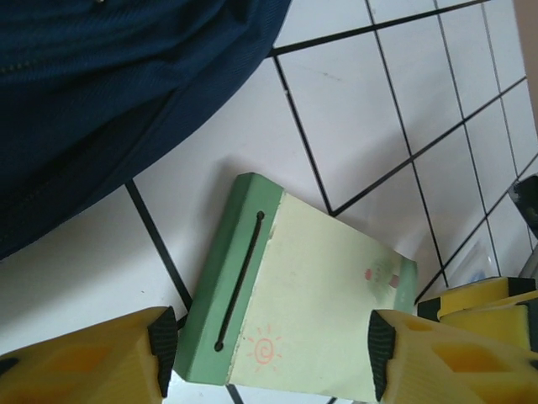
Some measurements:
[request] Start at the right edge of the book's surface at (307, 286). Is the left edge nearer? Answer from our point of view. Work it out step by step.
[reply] Normal (right, down, forward): [0.58, -0.04, -0.81]
Result: Yes.
